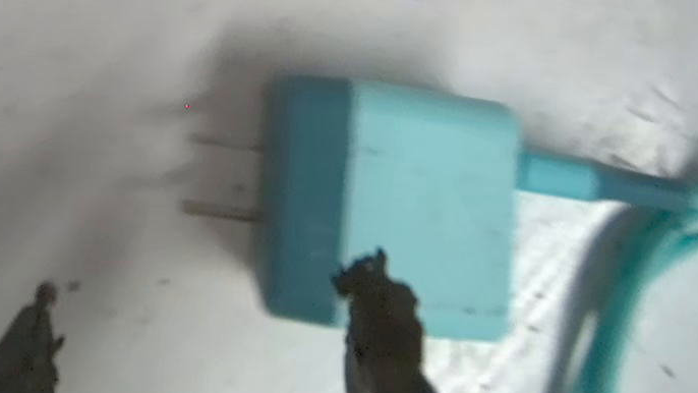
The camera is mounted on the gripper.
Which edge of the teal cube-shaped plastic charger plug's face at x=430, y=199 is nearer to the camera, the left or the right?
left

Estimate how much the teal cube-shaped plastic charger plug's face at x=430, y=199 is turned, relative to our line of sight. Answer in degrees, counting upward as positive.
-7

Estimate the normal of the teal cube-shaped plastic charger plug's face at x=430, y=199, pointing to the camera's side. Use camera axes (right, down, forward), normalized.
[0.32, 0.12, -0.94]

